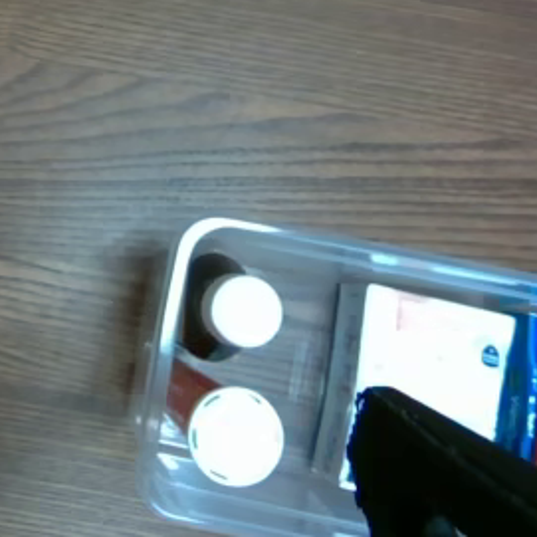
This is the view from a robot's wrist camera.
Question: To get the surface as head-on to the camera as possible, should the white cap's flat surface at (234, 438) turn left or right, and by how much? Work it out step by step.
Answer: Normal (right, down, forward): (0.32, -0.01, -0.95)
Result: Turn it 15 degrees left.

